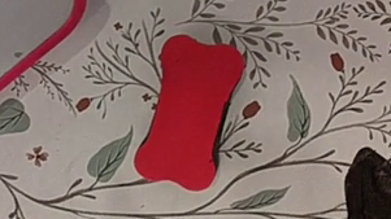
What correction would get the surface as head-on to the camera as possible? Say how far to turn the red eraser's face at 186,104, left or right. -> Turn it 4 degrees right.
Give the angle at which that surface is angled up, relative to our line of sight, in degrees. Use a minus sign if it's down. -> 2
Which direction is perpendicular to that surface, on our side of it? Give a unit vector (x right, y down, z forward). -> [-0.06, -0.03, -1.00]
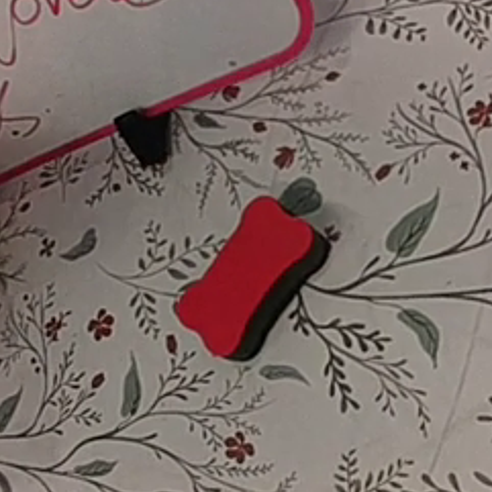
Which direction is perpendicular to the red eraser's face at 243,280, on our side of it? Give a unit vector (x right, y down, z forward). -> [-0.48, -0.28, -0.83]
